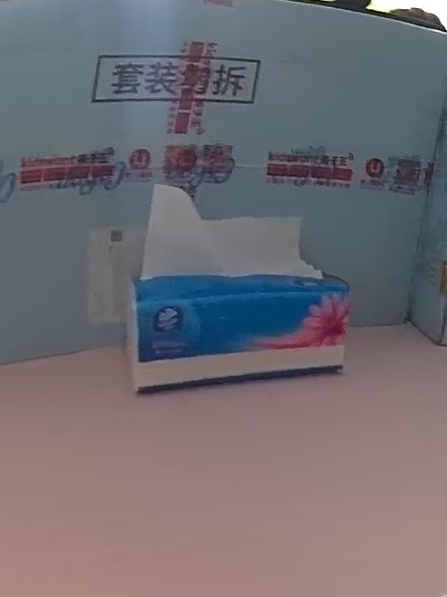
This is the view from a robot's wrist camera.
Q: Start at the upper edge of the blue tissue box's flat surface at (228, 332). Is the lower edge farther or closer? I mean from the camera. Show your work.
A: Normal (right, down, forward): x=0.22, y=0.18, z=-0.96
Result: farther
